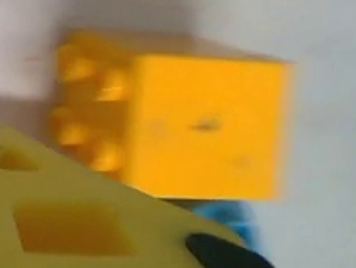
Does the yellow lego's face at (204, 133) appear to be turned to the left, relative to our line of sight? Nope
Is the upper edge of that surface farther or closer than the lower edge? Closer
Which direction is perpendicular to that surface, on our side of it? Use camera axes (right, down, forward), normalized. [0.57, 0.29, -0.77]
